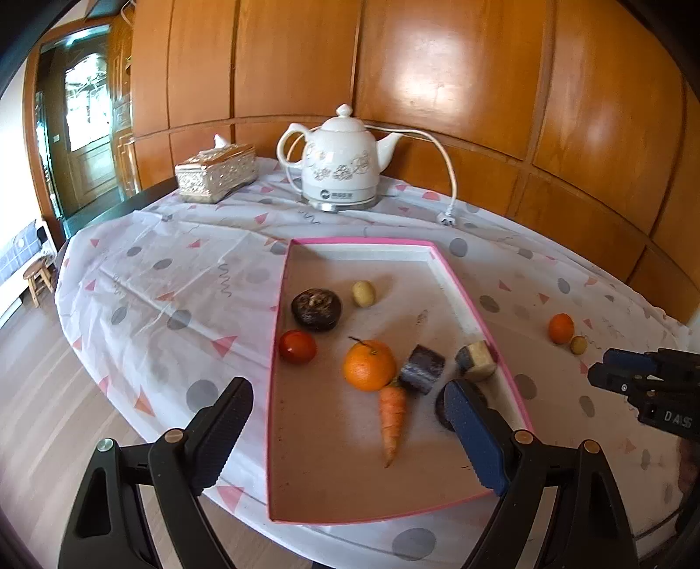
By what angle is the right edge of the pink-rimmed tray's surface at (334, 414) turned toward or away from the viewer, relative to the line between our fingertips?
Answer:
3 degrees away from the viewer
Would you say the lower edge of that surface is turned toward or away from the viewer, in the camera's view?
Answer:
toward the viewer
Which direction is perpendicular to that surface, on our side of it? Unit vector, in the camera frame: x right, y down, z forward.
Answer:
[0.08, -0.78, -0.62]
